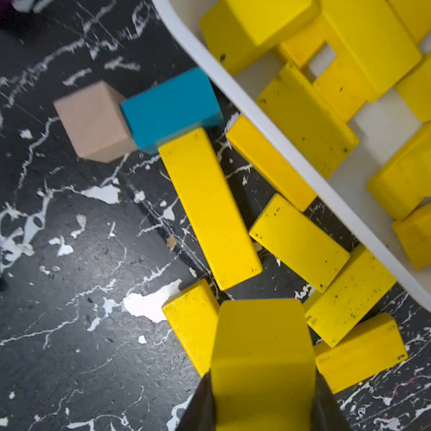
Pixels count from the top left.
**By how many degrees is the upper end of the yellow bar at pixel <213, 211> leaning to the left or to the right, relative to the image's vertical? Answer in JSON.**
{"direction": "left", "degrees": 22}

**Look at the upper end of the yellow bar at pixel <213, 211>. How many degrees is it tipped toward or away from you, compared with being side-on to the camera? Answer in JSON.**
{"direction": "toward", "degrees": 1}

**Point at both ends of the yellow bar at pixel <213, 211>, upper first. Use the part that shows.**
<182, 135> and <241, 282>

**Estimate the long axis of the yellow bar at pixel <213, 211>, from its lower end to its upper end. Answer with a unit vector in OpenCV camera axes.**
[-0.38, -0.92, -0.04]

